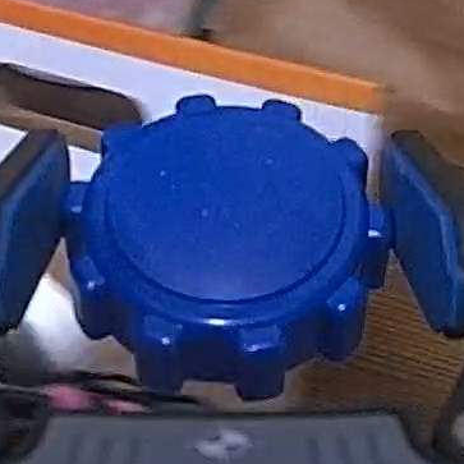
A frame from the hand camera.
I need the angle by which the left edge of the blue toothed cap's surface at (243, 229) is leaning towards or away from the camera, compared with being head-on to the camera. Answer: Away by 1°
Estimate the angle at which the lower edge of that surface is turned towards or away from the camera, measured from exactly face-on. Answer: Towards by 27°
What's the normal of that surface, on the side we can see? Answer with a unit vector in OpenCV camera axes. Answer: (-0.02, -0.46, -0.89)
